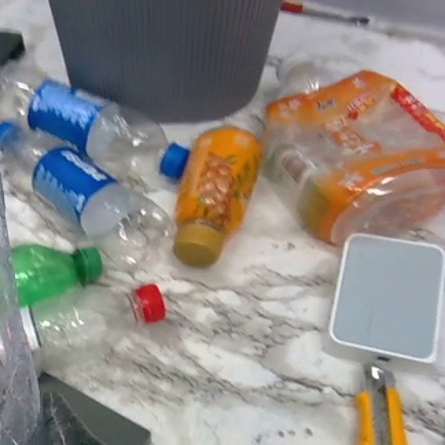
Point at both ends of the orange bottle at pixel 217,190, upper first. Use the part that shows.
247,108 and 188,264
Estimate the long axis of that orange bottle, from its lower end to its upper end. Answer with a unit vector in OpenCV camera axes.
x=0.28, y=-0.86, z=0.42
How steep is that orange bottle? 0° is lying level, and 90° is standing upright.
13 deg
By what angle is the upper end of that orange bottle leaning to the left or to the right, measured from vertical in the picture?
To the right by 21 deg
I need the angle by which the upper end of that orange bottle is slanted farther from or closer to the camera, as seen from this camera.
Farther from the camera by 28 deg
